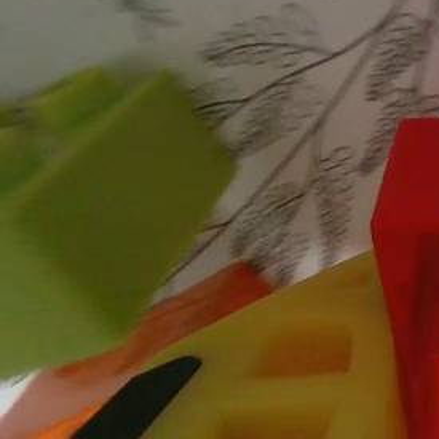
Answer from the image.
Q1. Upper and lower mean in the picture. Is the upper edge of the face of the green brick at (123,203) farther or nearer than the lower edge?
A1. Farther.

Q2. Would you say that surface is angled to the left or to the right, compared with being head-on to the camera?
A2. Right.

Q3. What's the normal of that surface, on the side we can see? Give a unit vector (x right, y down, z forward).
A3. [0.74, -0.22, -0.64]

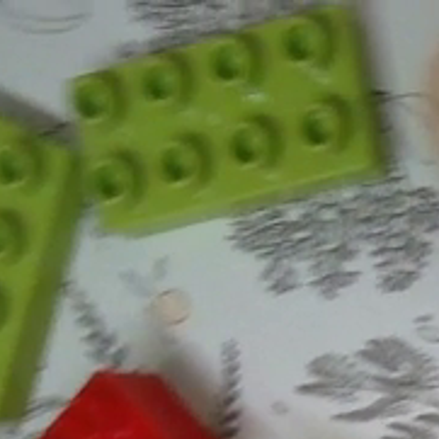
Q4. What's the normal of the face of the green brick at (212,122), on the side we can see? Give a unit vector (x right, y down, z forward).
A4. [-0.55, -0.19, -0.81]

